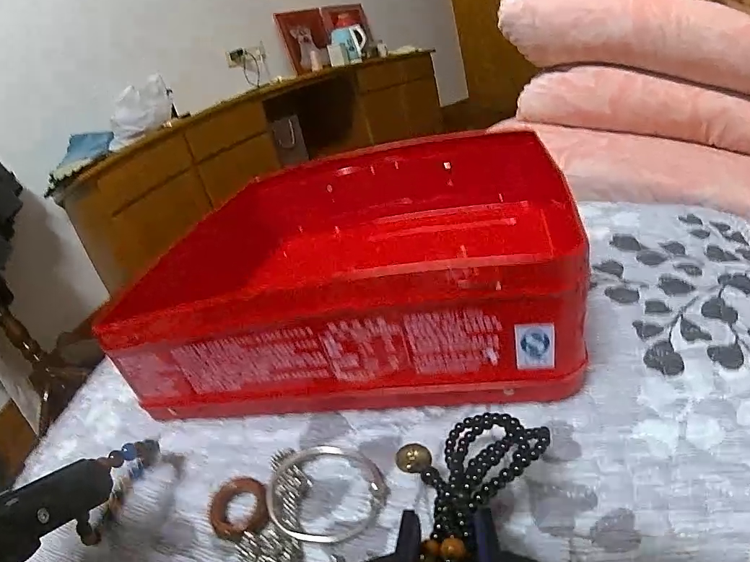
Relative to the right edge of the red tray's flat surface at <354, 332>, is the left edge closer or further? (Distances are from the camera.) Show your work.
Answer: Normal (right, down, forward): [-0.21, 0.50, -0.84]
Result: Further.
